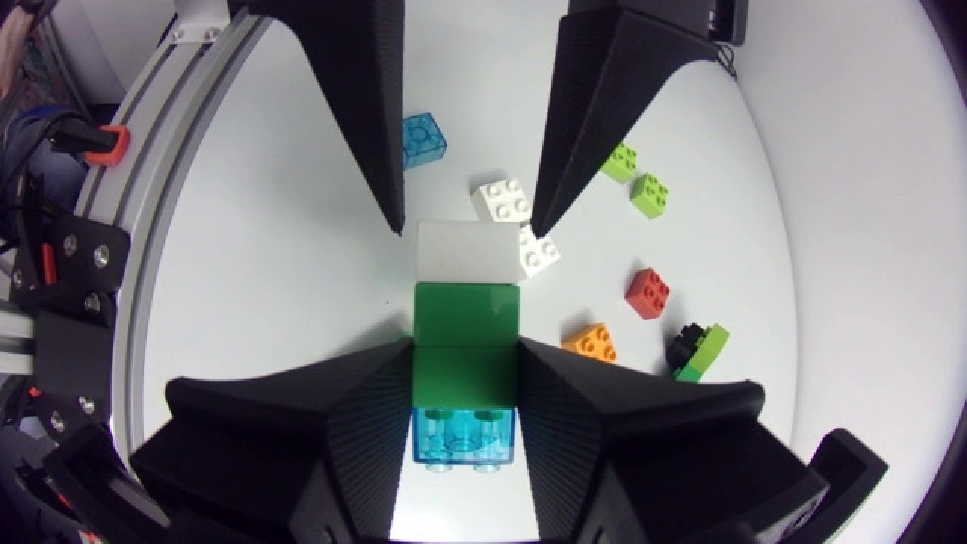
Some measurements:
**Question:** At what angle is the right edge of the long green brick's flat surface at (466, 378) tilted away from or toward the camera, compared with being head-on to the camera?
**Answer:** 1 deg away

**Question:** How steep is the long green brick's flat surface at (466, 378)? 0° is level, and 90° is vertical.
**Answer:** 18 deg

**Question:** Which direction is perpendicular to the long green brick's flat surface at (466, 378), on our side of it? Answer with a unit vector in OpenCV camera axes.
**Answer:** [0.06, -0.14, -0.99]

